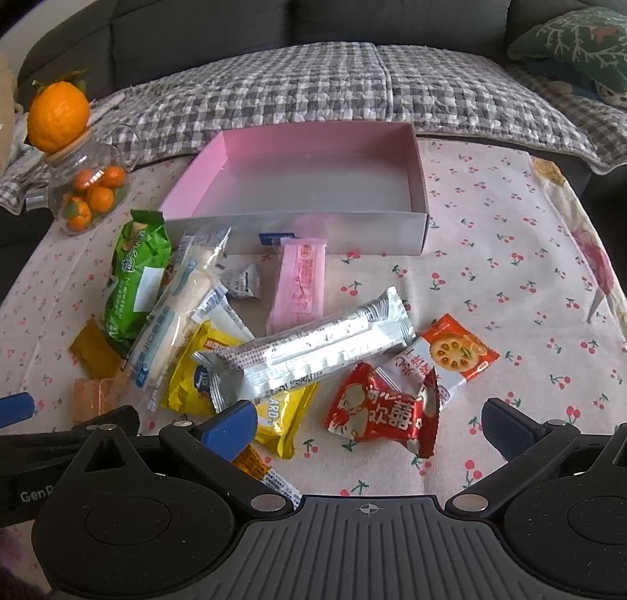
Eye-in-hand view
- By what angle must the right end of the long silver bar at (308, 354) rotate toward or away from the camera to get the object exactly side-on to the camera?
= turn it toward the camera by 22 deg
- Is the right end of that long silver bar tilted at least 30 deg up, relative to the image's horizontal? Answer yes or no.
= no
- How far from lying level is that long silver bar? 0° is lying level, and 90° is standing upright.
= 16 deg
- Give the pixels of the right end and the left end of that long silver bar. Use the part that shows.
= (411, 318) and (205, 388)
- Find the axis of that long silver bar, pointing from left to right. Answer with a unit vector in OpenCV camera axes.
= x=0.89, y=-0.23, z=0.40
